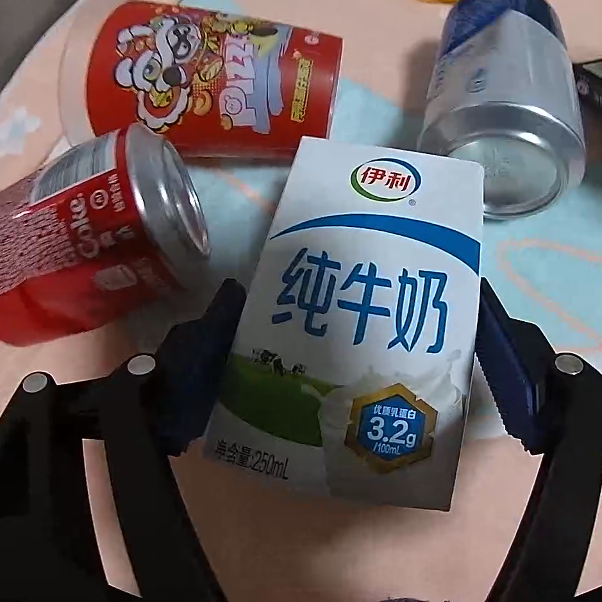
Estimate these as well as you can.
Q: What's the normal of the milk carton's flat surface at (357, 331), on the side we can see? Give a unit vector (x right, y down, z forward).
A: x=-0.13, y=-0.32, z=-0.94
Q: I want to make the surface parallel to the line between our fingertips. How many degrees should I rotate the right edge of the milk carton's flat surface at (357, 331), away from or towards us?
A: turn it 1° away from us
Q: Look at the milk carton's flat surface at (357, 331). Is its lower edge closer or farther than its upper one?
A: closer
